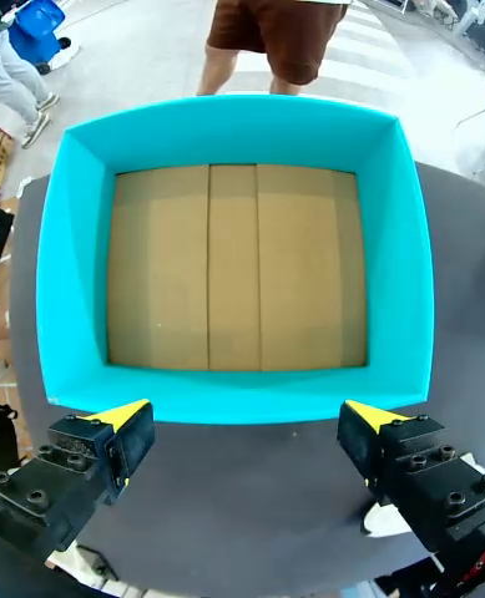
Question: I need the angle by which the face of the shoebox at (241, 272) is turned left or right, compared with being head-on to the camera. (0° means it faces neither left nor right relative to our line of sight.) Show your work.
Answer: Normal (right, down, forward): (-0.01, -0.01, -1.00)
Result: left by 1°

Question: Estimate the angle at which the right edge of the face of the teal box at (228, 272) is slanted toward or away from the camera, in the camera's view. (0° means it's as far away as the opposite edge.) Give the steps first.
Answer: Normal (right, down, forward): (-0.01, -0.01, -1.00)
Result: toward the camera by 4°

